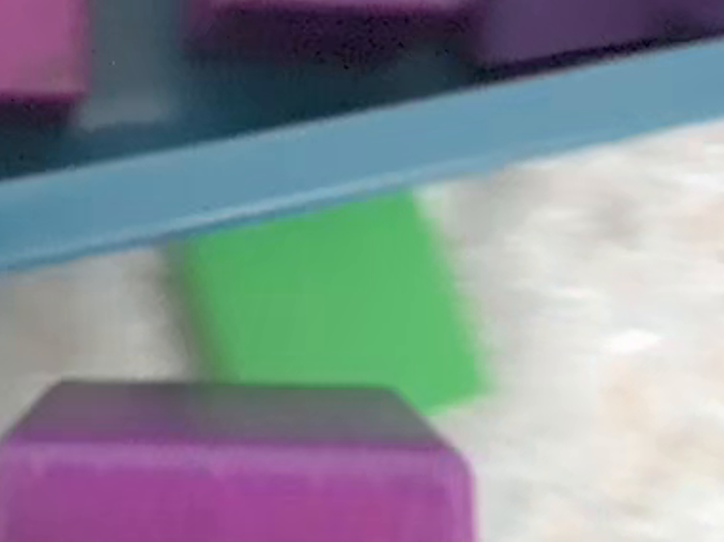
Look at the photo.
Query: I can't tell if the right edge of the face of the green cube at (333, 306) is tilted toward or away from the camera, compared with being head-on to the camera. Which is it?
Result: Away
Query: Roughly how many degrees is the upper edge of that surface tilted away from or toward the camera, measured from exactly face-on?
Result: Toward by 3°
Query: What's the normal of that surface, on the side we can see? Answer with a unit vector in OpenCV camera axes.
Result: (0.29, 0.03, -0.96)
